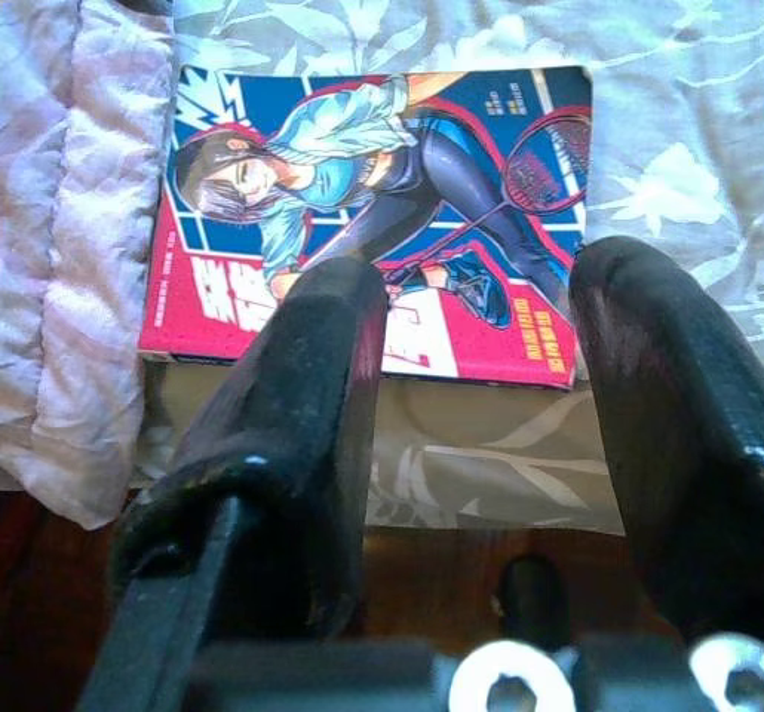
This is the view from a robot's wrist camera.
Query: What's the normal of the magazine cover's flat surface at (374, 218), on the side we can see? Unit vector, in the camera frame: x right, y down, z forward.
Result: (-0.25, -0.13, -0.96)
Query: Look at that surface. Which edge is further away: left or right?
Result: left
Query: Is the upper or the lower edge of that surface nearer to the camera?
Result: lower
